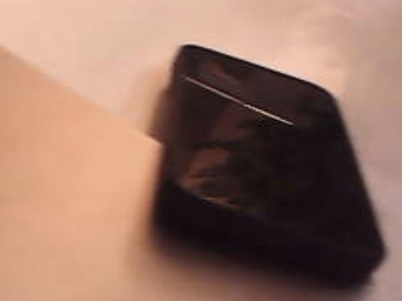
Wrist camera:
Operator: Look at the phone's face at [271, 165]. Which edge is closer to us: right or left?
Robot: left
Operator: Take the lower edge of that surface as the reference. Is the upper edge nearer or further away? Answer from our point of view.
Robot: further away
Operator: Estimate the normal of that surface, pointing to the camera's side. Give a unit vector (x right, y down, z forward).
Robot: [0.37, -0.83, -0.42]
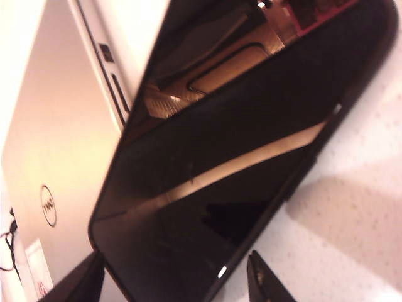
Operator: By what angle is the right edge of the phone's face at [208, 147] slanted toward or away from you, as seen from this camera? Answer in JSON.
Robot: {"direction": "toward", "degrees": 36}
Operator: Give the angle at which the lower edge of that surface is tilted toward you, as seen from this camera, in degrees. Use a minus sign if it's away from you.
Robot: -4
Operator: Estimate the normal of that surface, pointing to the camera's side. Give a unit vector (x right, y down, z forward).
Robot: [-0.60, 0.06, -0.79]
